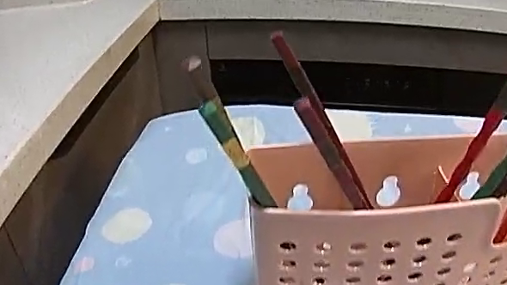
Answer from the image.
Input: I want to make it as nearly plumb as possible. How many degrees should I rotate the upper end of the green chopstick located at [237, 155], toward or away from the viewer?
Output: Turn it away from the viewer by 19 deg
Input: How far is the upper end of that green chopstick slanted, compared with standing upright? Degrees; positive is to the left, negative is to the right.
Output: 17
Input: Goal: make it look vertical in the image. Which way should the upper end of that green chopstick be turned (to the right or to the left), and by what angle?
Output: Turn it right by 31 deg
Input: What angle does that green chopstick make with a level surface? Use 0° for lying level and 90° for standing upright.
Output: 65 deg
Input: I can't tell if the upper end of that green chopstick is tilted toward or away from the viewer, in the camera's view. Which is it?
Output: Toward
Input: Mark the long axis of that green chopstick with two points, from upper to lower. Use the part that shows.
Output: [205, 100] and [270, 210]
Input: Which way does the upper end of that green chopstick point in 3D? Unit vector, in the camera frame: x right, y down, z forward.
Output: x=-0.30, y=-0.57, z=-0.77
